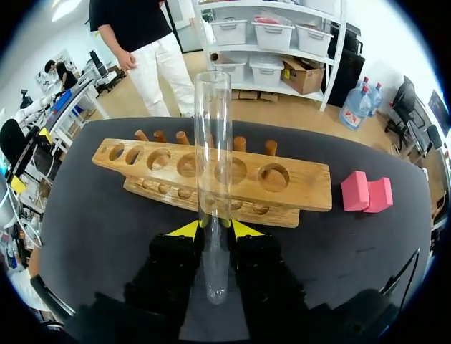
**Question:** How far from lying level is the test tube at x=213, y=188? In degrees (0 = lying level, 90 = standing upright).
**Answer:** 32 degrees

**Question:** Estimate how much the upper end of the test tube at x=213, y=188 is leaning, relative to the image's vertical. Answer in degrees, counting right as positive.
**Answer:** -1

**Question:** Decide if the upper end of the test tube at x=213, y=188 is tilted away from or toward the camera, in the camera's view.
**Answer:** toward the camera

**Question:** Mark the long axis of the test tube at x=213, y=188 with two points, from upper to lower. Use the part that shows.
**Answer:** x=212, y=71 and x=217, y=304

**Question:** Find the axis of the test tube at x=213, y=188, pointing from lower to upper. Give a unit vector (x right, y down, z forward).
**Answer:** (-0.01, -1.00, -0.09)

